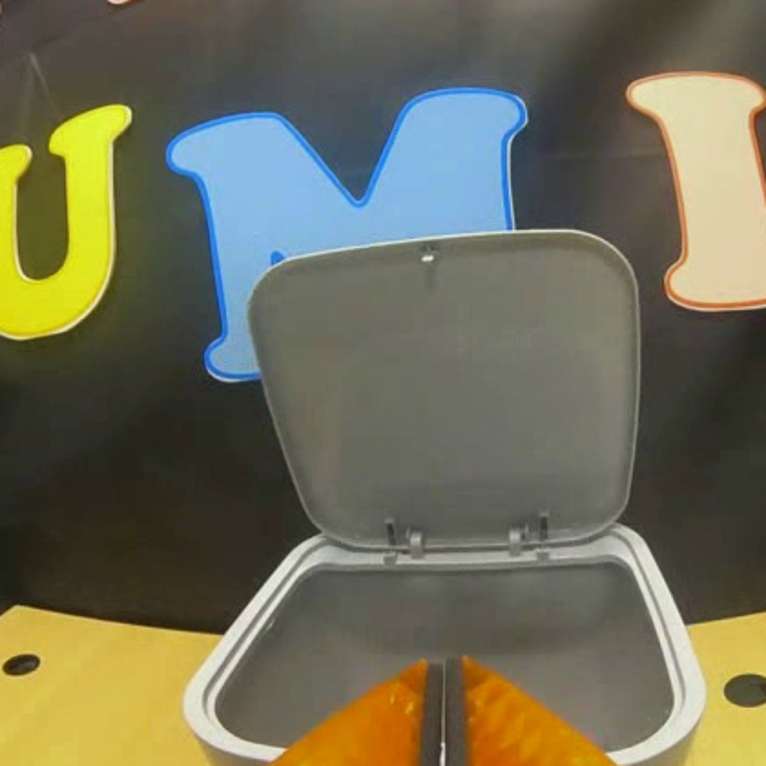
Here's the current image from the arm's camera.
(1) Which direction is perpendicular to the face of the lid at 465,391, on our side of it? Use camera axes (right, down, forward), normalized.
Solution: (-0.12, 0.28, -0.95)
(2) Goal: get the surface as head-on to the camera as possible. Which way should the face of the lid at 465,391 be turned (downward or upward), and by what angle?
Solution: Turn it 17° up
